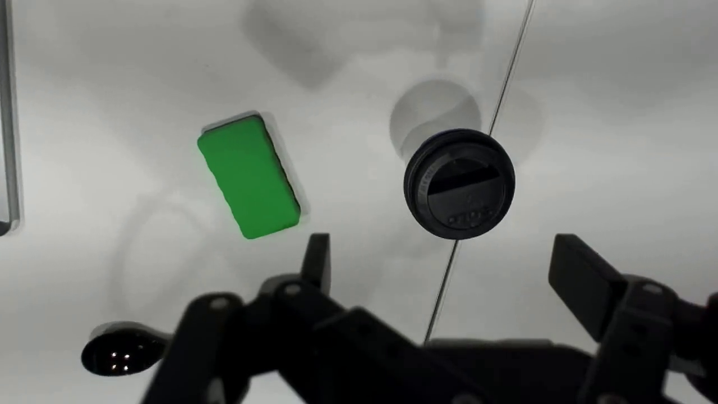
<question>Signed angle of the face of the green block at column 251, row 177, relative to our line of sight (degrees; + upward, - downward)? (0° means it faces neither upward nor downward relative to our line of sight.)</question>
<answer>-19</answer>
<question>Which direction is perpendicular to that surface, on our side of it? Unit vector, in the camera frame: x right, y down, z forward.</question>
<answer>(0.10, 0.38, -0.92)</answer>
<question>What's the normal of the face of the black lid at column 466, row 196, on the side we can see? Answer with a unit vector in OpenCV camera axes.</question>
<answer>(0.04, 0.31, -0.95)</answer>
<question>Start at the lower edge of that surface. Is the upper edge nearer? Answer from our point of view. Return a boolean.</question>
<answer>True</answer>
